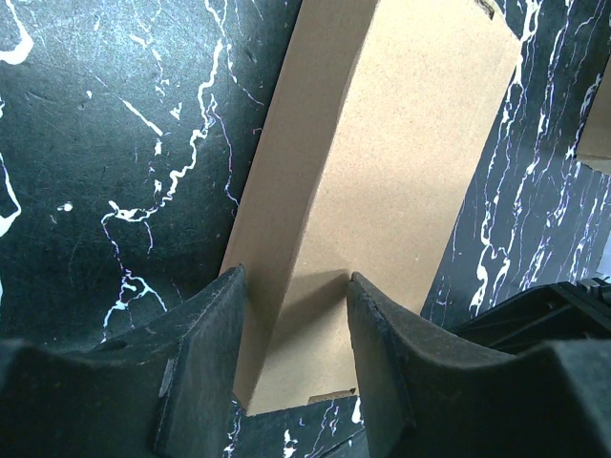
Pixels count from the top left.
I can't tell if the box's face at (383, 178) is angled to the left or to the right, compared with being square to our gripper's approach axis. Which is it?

Right

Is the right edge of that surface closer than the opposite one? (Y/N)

N

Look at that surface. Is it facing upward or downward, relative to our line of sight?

Down

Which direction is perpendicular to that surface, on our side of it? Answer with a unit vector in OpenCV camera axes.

(0.58, 0.29, -0.76)

